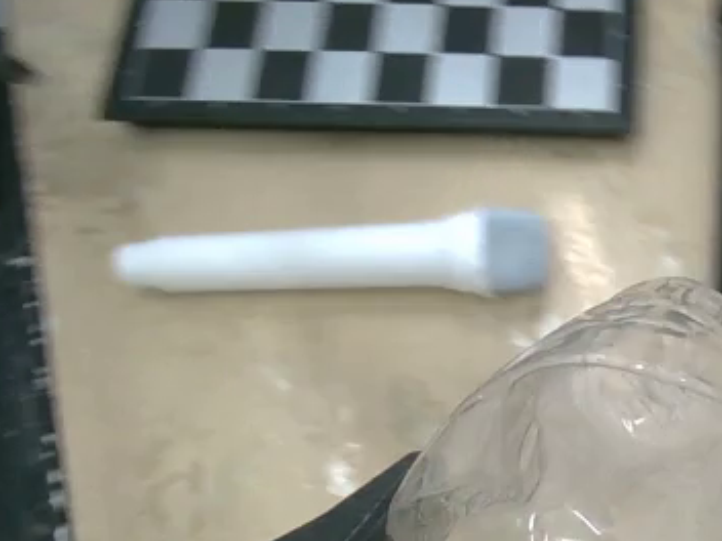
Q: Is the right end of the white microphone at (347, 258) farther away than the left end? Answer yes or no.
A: No.
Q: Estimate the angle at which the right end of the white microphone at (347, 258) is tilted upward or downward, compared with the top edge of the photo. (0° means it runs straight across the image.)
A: Upward by 3 degrees.
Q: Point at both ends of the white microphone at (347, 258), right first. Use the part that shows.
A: (549, 249) and (114, 269)
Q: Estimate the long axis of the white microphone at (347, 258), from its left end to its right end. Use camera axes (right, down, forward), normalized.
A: [0.92, -0.06, -0.39]
